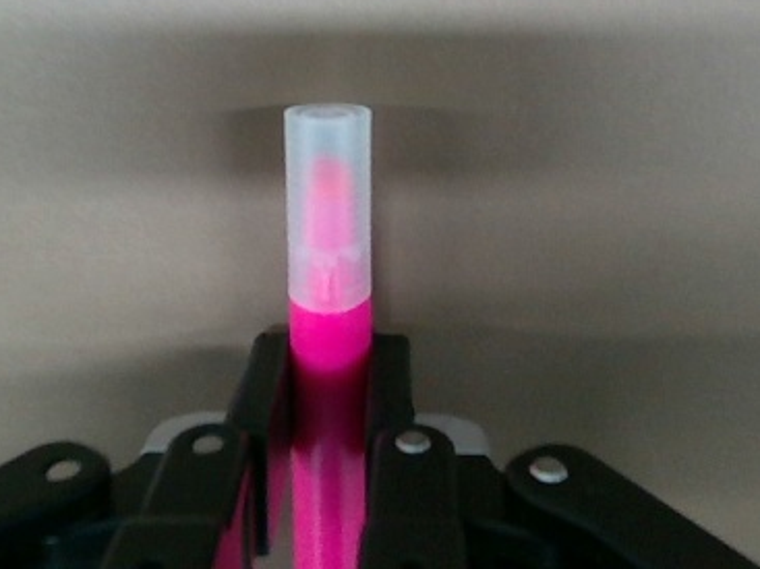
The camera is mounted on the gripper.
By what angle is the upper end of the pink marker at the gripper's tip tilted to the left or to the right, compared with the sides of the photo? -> 0°.
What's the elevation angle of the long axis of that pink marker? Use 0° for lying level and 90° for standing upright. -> 2°.
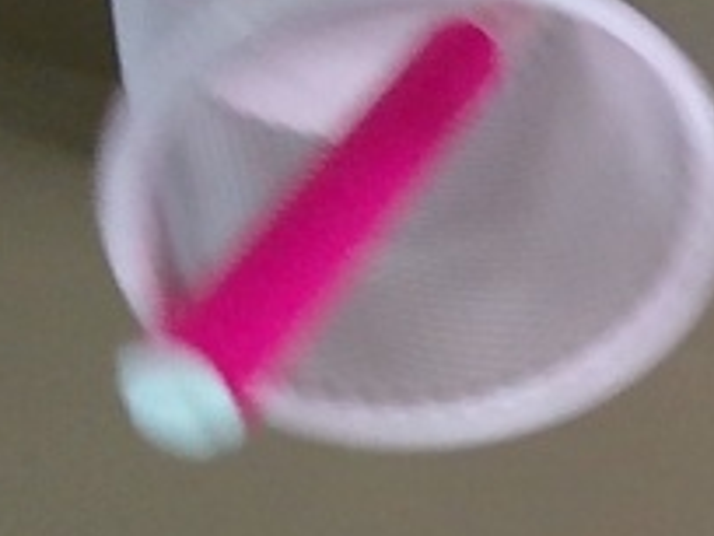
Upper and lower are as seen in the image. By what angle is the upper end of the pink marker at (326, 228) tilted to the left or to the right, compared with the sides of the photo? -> Right by 39°.
